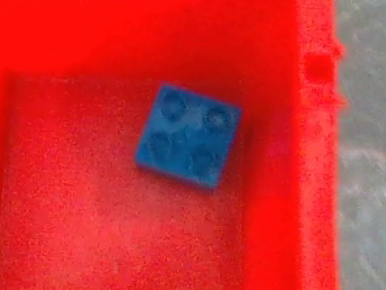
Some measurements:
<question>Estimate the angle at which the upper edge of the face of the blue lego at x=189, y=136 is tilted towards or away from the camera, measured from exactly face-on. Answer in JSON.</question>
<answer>{"direction": "away", "degrees": 11}</answer>
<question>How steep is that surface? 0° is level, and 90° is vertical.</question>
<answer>4 degrees</answer>
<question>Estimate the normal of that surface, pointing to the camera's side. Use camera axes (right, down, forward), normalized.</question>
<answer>x=0.06, y=-0.17, z=-0.98</answer>
